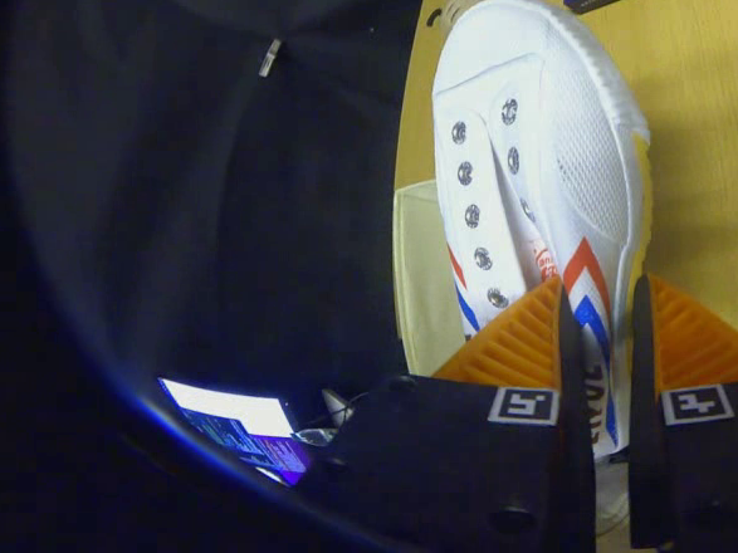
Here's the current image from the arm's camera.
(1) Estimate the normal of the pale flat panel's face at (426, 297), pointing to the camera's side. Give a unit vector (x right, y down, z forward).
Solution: x=0.29, y=0.06, z=-0.95
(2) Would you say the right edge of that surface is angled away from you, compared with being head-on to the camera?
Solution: yes
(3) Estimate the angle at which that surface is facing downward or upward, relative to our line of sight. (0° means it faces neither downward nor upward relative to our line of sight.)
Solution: 6 deg down
